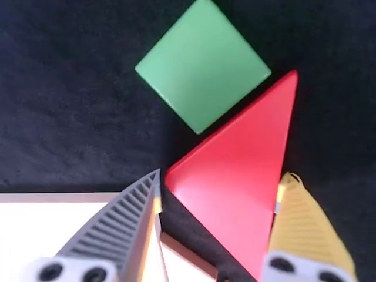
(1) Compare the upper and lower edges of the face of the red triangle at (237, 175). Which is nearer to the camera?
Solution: Upper
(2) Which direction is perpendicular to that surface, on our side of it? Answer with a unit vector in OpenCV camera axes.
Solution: [-0.09, 0.39, -0.92]
